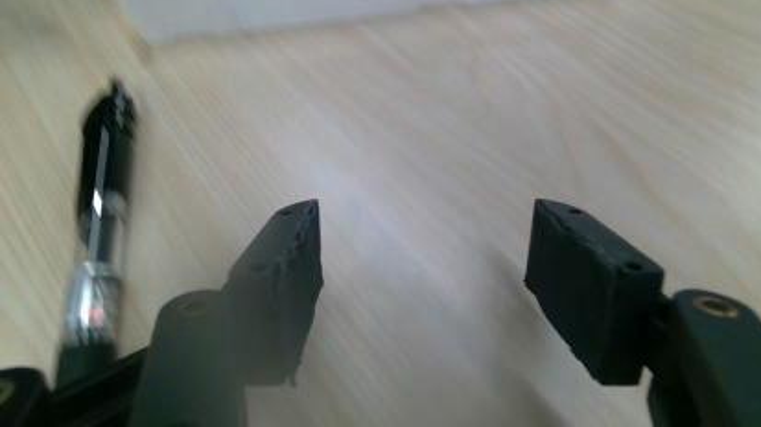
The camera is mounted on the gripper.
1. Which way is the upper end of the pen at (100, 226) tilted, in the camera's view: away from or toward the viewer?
Away
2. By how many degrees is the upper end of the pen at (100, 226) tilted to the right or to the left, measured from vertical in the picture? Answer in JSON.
{"direction": "right", "degrees": 5}
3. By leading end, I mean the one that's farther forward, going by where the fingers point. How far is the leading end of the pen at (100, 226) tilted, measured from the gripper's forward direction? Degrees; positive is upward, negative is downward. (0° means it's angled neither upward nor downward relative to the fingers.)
45
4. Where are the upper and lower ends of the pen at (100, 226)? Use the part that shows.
(114, 79) and (85, 381)
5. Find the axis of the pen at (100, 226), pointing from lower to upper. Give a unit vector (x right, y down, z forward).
[-0.23, -0.87, 0.43]
